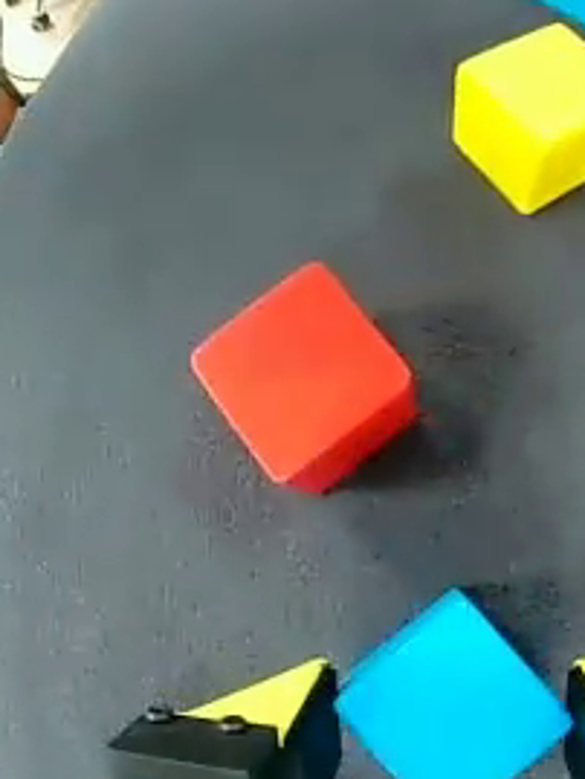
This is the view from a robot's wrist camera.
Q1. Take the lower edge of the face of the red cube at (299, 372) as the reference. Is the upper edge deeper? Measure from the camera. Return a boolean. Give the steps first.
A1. Normal (right, down, forward): [-0.23, -0.24, -0.94]
Result: True

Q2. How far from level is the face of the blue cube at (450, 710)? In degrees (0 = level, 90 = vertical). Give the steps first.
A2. Normal (right, down, forward): [-0.17, -0.34, -0.92]
Up: [-0.23, -0.25, -0.94]
Result: 6 degrees

